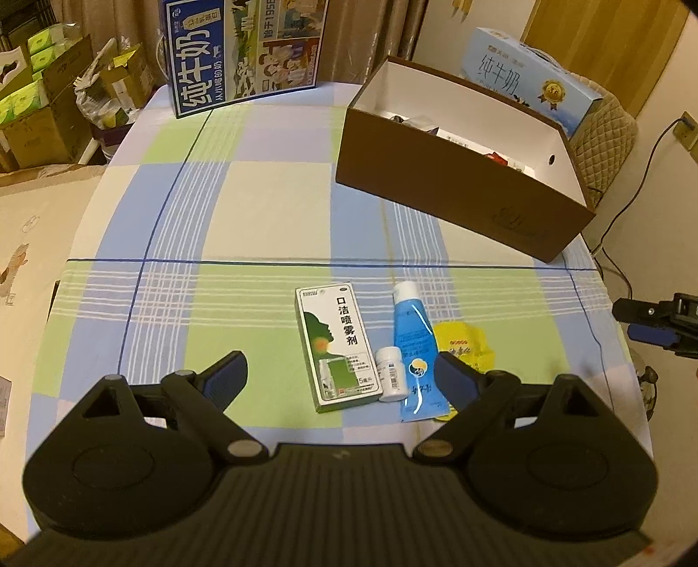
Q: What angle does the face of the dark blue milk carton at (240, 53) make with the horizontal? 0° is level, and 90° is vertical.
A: 89 degrees
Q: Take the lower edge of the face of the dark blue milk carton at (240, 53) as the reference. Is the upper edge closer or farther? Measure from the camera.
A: closer
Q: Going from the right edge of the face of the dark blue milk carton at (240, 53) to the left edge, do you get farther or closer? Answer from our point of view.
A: closer
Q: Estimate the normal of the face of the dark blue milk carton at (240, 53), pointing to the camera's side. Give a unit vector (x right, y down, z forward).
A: [0.52, 0.79, -0.34]
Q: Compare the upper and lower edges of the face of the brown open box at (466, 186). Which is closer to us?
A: upper
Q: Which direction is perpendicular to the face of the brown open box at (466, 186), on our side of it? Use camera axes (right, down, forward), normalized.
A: [-0.29, 0.81, -0.50]
